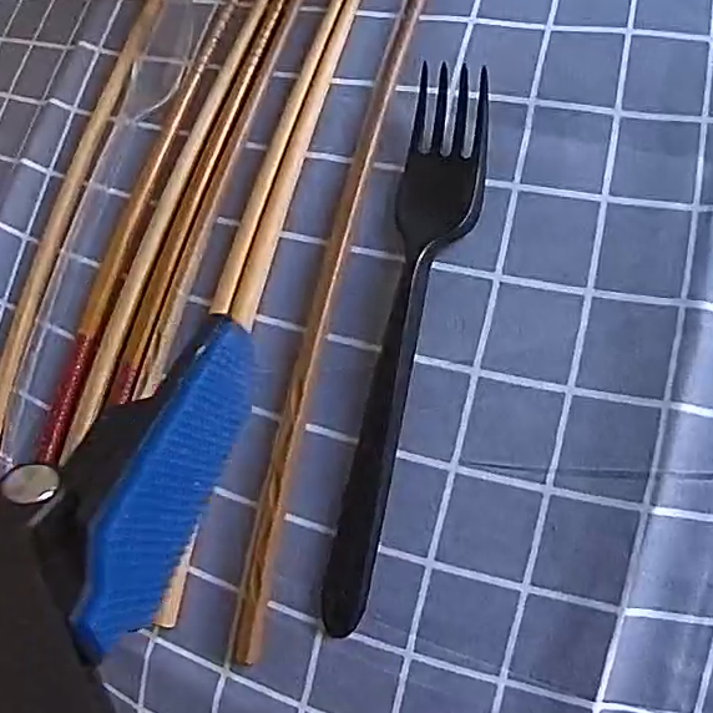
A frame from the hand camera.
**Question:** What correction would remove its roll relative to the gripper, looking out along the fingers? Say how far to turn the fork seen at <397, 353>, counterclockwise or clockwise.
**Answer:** turn it 14° CCW

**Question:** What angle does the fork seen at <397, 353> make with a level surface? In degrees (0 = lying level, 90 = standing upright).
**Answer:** 1°

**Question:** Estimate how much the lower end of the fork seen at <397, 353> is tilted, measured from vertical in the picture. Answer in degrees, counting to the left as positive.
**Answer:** 13

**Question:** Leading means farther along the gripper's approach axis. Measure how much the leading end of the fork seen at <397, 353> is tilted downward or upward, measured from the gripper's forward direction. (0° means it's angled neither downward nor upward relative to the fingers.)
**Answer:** 52° up

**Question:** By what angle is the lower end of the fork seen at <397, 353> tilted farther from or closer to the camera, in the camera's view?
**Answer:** 6° closer

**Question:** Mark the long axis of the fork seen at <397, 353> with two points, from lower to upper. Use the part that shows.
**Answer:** <335, 639> and <466, 65>

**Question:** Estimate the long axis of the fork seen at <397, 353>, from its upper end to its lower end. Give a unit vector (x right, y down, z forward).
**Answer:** [-0.24, 0.97, -0.07]

